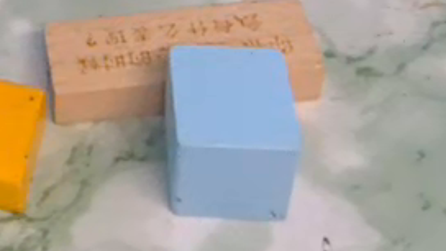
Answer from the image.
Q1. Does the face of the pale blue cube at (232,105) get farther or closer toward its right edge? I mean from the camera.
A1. Farther.

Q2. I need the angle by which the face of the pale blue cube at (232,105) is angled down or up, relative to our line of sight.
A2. Up by 37°.

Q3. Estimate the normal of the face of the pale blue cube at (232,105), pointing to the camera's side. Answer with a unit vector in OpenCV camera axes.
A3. (0.14, -0.58, -0.80)

